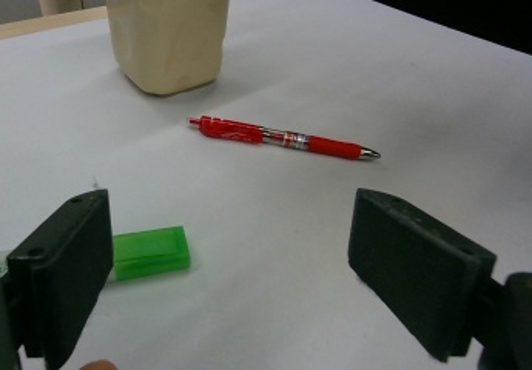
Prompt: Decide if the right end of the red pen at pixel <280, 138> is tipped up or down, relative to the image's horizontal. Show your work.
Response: Ends: right <380, 155>; left <189, 123>
Result: Down

